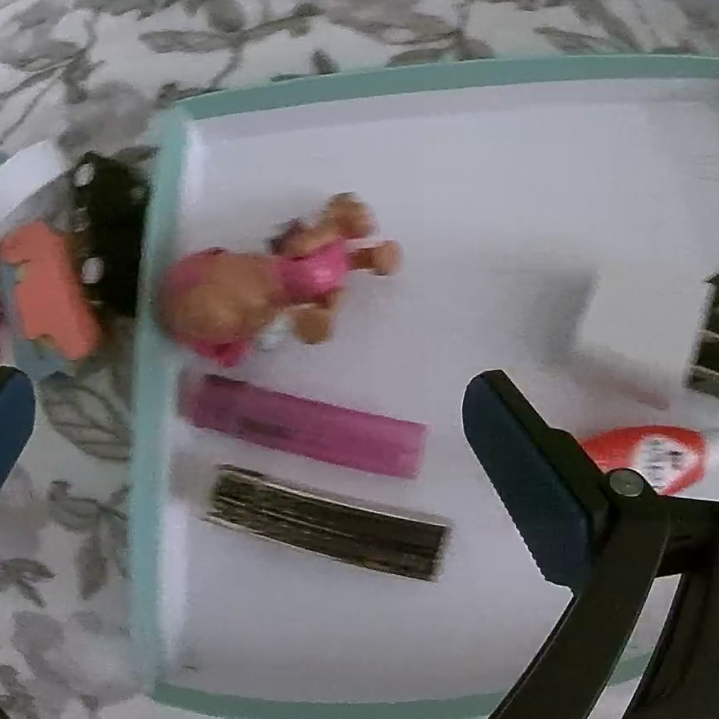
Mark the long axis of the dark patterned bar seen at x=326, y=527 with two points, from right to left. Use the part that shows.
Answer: x=444, y=556 and x=210, y=488
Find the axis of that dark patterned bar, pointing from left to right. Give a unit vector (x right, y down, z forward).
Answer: [0.96, 0.26, -0.07]
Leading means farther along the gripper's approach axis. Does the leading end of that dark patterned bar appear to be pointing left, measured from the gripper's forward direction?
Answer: yes
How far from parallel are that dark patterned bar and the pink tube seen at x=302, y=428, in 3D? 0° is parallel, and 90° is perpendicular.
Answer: 4 degrees
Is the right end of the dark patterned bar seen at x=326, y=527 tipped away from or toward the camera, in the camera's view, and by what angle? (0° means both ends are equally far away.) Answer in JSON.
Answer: {"direction": "toward", "degrees": 2}
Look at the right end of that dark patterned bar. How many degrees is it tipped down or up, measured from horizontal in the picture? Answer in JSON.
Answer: {"direction": "down", "degrees": 16}
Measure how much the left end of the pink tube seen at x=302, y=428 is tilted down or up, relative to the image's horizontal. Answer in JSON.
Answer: {"direction": "up", "degrees": 14}
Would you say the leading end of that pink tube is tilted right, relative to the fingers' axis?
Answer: no
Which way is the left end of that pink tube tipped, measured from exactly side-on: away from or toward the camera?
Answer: away
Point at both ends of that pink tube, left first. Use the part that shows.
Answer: x=182, y=393 and x=423, y=455
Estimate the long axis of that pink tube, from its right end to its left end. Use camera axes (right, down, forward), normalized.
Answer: [-0.97, -0.21, 0.12]
